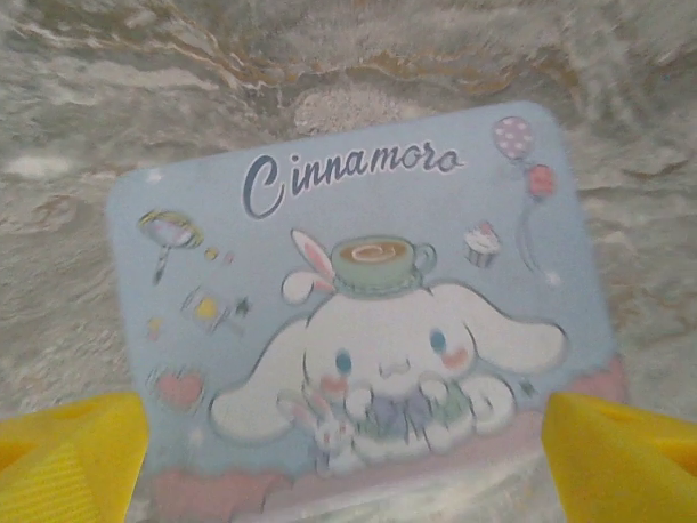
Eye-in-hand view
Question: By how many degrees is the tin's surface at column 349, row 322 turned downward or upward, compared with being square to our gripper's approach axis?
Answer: Upward by 32°.

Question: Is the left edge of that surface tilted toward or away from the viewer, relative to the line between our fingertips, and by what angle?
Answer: Toward the viewer by 5°.

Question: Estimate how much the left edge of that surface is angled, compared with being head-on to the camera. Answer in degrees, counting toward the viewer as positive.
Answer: 6

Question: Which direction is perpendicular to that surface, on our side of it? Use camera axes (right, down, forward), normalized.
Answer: x=0.09, y=-0.08, z=-0.99

